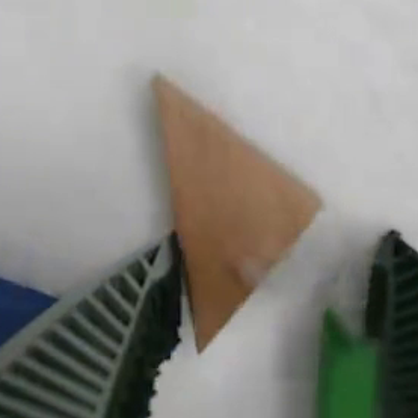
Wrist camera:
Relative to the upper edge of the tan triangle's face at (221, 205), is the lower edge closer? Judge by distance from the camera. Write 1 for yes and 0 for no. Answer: 0
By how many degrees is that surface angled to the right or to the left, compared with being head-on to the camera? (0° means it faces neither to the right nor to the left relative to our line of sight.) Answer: left by 5°
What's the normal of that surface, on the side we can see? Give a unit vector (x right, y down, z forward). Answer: (-0.10, 0.36, -0.93)
